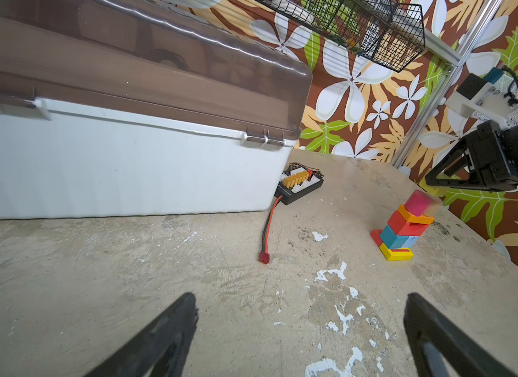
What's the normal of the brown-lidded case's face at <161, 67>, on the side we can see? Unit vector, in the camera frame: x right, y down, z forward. (0.26, 0.51, -0.82)
